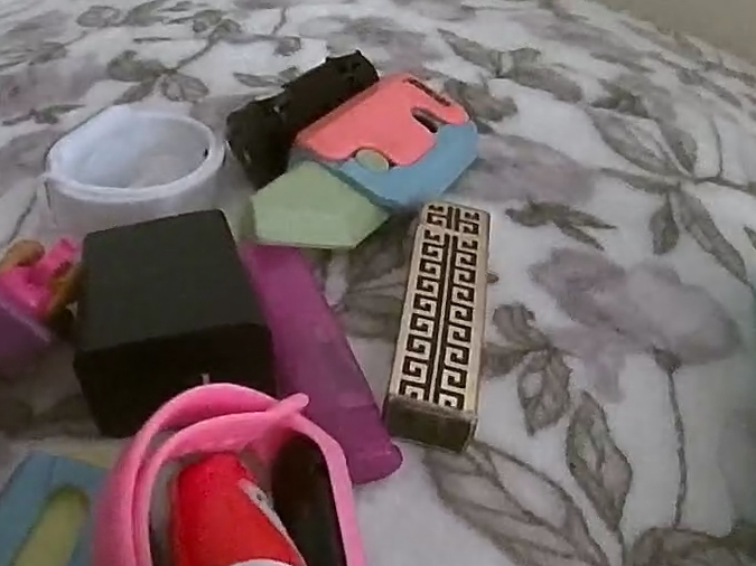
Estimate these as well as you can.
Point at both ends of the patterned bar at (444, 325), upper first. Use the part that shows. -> (457, 204) and (426, 447)
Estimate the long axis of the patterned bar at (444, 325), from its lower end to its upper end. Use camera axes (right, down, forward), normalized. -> [0.16, -0.66, 0.73]
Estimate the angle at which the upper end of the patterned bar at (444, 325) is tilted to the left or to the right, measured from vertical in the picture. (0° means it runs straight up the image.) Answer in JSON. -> {"direction": "right", "degrees": 7}
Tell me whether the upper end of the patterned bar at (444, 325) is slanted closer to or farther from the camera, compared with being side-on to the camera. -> farther
